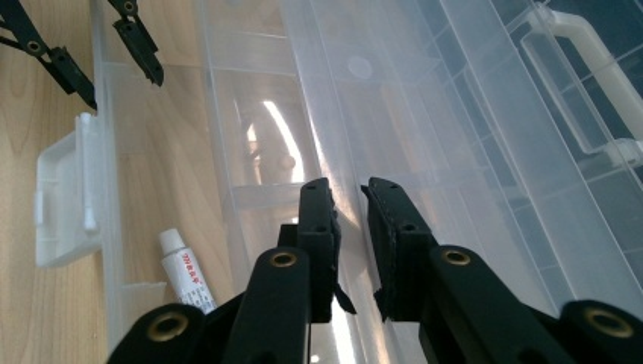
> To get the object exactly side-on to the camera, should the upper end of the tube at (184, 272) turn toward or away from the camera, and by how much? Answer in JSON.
{"turn": "toward", "degrees": 8}
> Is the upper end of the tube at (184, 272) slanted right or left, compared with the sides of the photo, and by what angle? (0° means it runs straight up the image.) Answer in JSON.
{"direction": "left", "degrees": 26}
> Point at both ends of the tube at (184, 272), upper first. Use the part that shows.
(164, 230) and (205, 314)
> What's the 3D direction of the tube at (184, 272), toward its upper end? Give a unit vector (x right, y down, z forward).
[-0.50, -0.85, 0.17]
